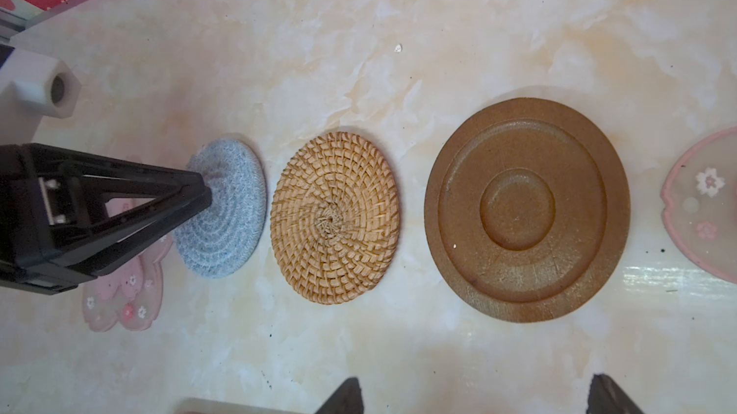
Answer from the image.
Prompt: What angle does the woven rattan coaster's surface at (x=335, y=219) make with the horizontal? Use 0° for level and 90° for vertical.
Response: 1 deg

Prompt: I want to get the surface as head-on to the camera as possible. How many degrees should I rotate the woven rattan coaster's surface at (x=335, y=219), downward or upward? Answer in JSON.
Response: {"turn": "down", "degrees": 6}

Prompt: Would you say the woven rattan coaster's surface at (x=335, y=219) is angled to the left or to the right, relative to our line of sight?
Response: Left

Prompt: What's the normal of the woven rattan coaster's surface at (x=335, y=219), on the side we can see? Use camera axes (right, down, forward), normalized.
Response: [-0.61, -0.10, -0.79]

